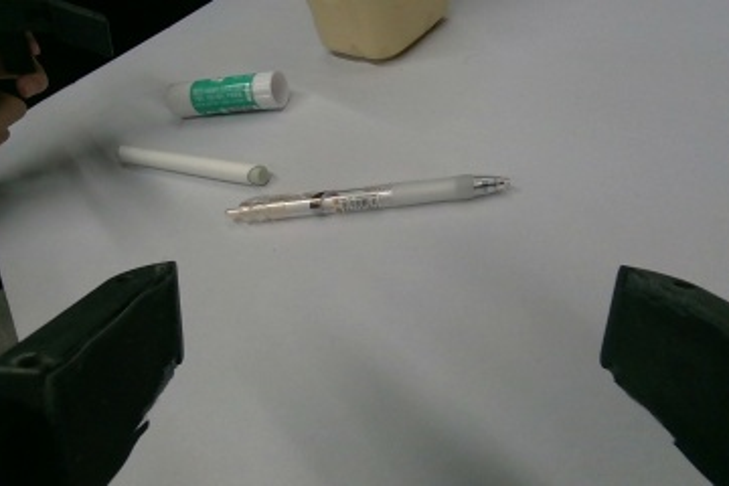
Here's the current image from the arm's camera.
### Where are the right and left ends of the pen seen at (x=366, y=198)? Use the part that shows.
(x=509, y=181) and (x=227, y=214)

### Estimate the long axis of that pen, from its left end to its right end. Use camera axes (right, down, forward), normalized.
x=0.95, y=-0.08, z=-0.29

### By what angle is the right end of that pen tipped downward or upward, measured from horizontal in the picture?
7 degrees up

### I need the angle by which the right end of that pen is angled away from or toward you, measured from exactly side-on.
18 degrees toward

